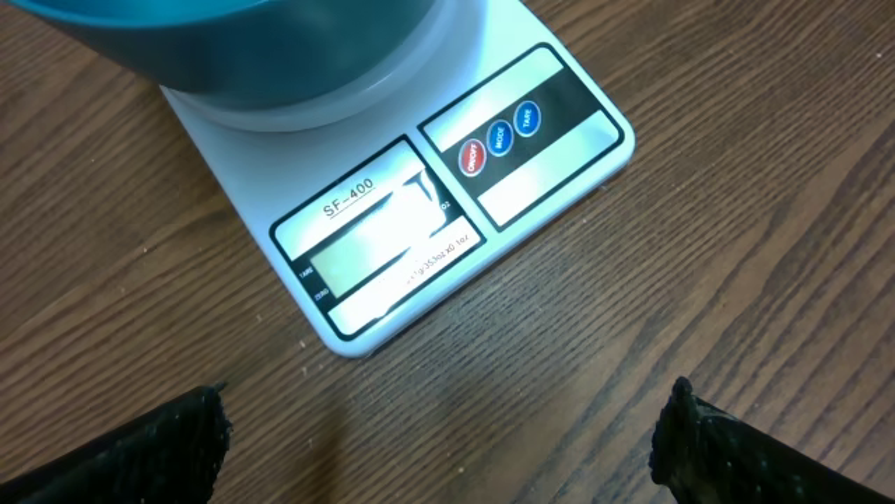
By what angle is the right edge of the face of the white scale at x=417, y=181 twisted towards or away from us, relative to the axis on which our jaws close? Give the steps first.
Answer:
Normal (right, down, forward): (-0.01, -0.19, -0.98)
Line between the fingertips: (1.00, 0.01, 0.00)
Result: 0°
